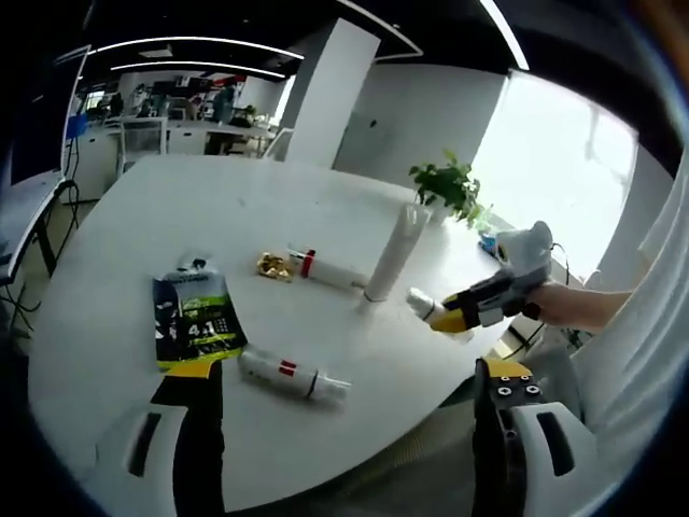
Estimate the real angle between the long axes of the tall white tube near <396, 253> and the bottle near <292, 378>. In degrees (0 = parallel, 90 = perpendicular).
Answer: 89°
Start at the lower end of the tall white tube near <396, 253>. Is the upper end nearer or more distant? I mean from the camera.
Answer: nearer
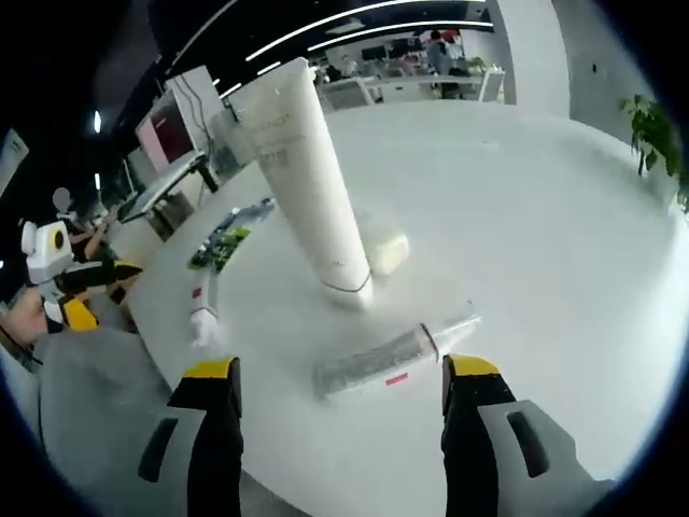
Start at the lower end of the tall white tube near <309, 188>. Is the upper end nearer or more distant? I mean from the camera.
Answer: nearer
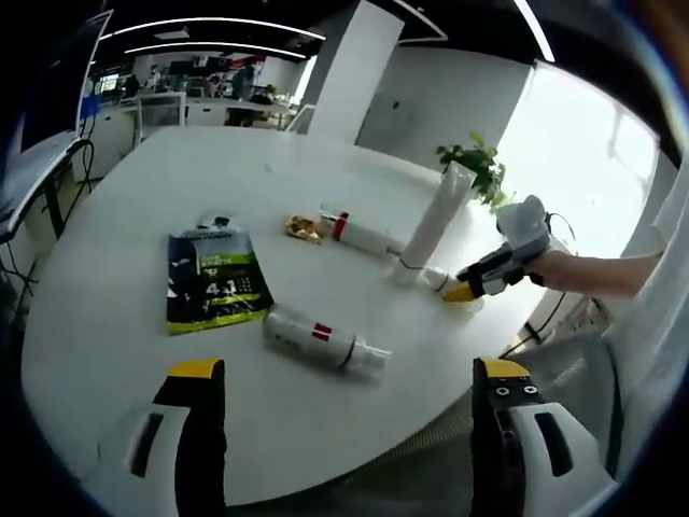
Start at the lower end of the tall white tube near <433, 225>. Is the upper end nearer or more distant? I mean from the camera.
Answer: nearer
